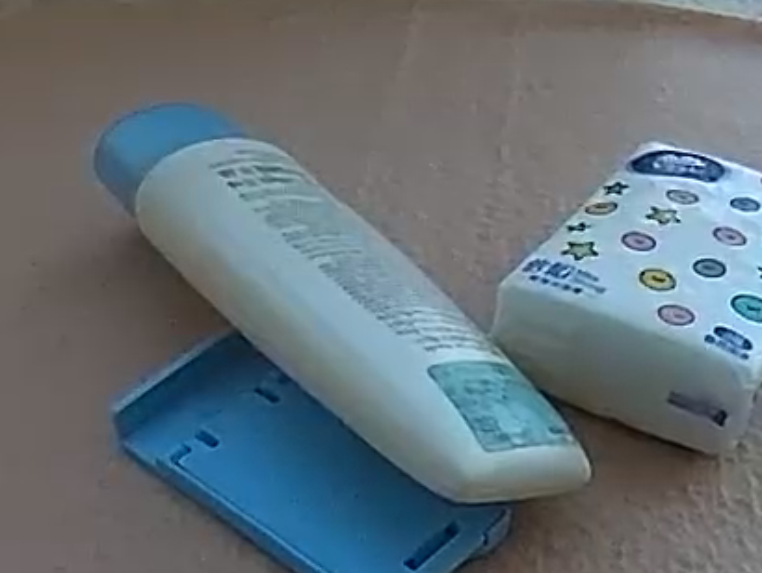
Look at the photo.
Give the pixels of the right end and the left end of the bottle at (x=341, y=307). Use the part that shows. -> (x=557, y=511) and (x=124, y=111)
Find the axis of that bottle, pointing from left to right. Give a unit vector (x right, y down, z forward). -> x=0.58, y=0.53, z=-0.62
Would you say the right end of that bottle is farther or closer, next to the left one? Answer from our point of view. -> closer
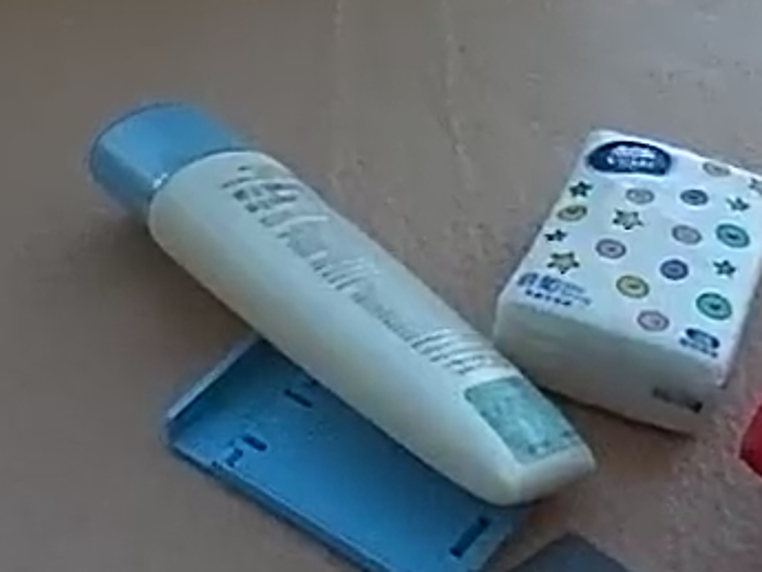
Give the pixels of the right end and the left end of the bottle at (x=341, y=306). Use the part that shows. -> (x=565, y=499) and (x=116, y=115)
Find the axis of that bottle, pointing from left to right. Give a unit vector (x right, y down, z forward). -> x=0.67, y=0.56, z=-0.49
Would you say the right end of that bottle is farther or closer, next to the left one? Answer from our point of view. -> closer
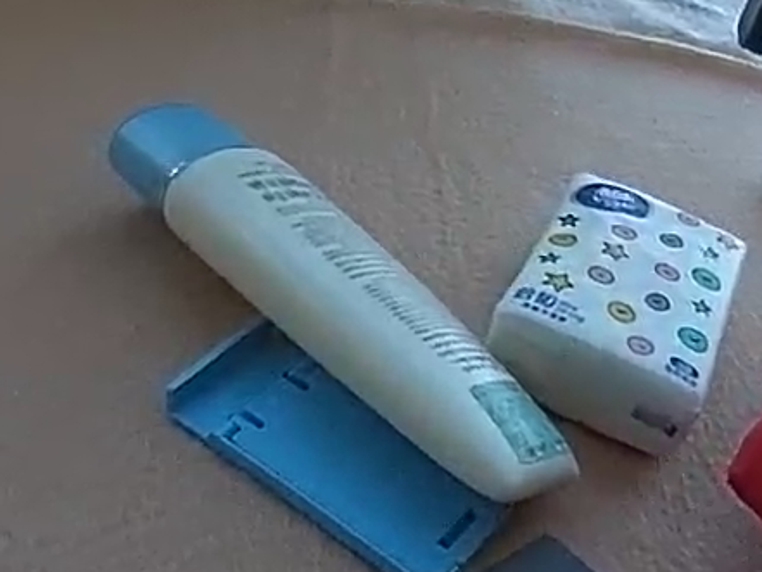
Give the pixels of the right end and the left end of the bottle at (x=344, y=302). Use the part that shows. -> (x=551, y=498) and (x=128, y=116)
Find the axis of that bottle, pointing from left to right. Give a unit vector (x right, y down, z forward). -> x=0.66, y=0.59, z=-0.46
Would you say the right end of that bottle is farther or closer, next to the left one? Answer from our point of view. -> closer
